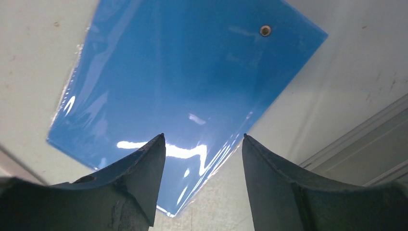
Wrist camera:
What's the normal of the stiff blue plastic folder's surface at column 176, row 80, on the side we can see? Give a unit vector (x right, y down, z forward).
(-0.09, 0.31, -0.94)
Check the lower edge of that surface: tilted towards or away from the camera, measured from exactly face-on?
away
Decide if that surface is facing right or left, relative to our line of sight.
left
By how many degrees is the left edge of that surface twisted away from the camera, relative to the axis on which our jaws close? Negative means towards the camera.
5
